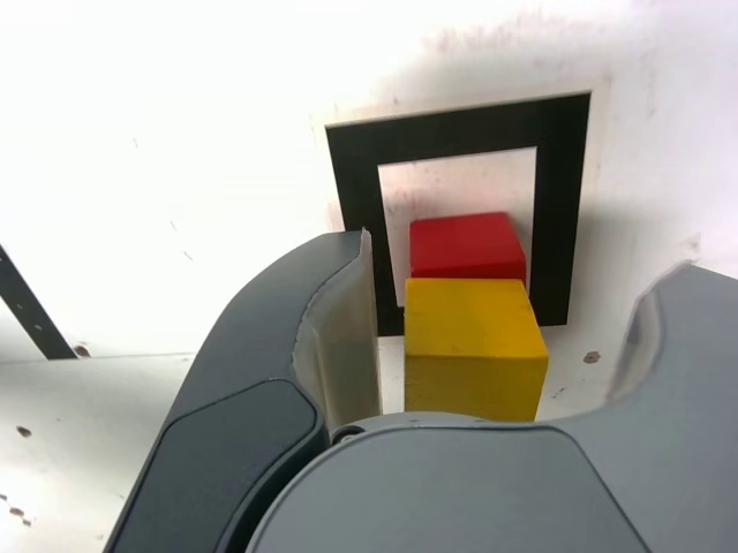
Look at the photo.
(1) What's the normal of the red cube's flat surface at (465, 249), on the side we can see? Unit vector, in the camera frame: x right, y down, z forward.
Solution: [-0.15, -0.82, -0.55]
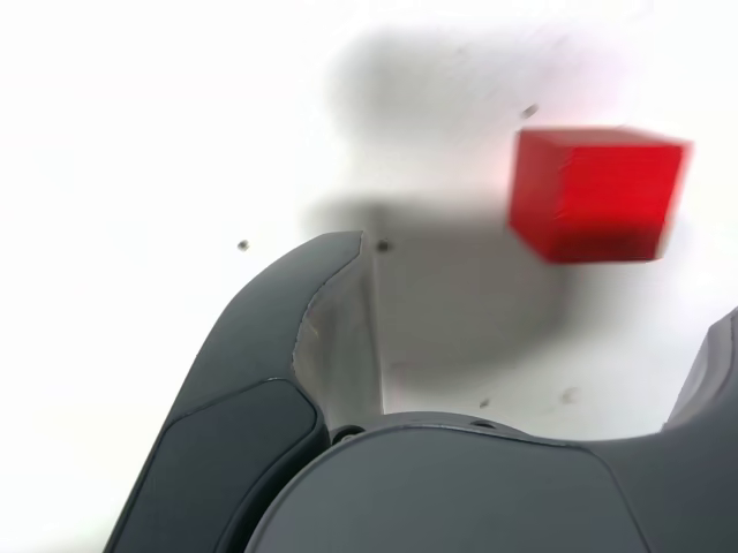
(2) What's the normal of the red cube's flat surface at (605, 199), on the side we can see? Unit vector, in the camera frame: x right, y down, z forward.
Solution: [0.05, 0.40, -0.92]
